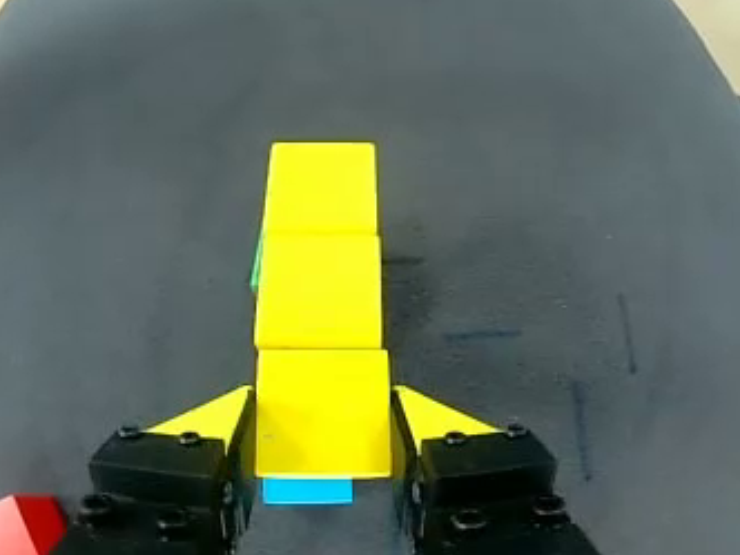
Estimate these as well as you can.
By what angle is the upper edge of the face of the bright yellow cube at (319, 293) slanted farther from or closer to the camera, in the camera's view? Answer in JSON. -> {"direction": "farther", "degrees": 12}
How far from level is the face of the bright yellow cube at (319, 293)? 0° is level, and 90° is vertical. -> 10°
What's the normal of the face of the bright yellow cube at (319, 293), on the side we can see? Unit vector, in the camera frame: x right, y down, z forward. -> [0.09, -0.24, -0.97]
